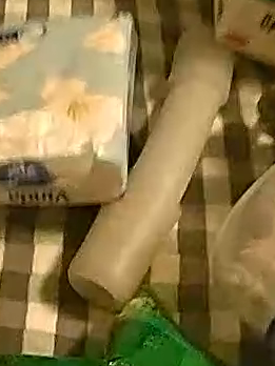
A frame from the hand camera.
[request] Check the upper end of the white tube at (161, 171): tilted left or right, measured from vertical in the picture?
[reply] Right
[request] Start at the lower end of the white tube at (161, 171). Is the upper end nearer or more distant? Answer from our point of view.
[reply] More distant
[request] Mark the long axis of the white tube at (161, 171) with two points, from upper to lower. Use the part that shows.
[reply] (220, 36) and (99, 305)
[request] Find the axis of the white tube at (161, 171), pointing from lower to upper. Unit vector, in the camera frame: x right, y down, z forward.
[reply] [0.35, -0.73, 0.58]
